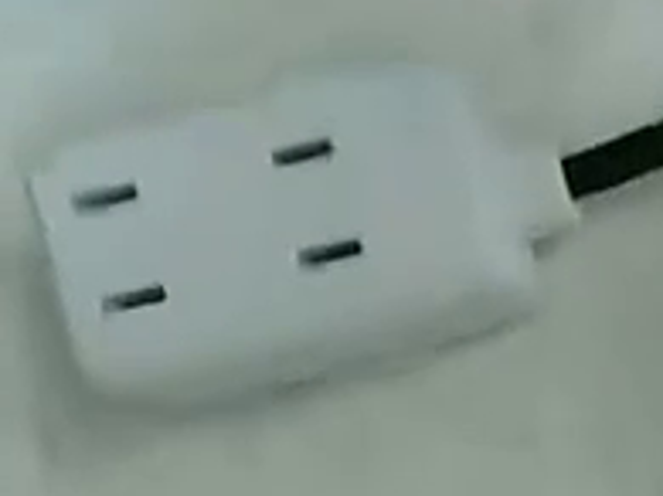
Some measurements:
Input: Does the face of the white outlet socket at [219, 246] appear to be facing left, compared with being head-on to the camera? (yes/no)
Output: yes
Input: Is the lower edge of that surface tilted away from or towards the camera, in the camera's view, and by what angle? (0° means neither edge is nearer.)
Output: 13° towards the camera
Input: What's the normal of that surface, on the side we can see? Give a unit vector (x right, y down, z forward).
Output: (-0.35, -0.21, -0.91)
